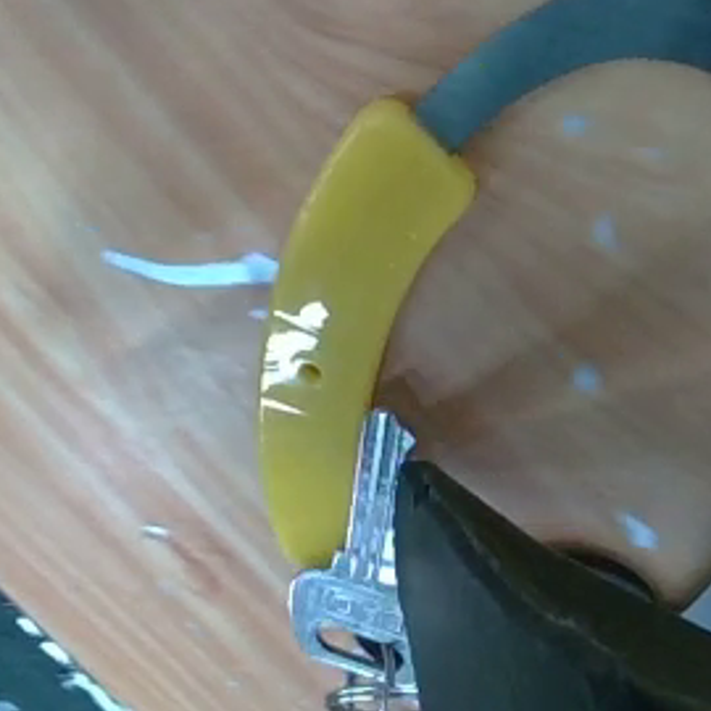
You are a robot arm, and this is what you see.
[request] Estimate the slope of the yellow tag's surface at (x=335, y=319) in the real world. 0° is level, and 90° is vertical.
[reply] 1°
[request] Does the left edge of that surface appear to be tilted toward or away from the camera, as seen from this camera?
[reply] away
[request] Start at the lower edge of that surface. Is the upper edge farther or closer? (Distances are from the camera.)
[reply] closer
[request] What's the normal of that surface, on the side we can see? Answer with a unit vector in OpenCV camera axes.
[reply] (-0.32, 0.55, -0.77)
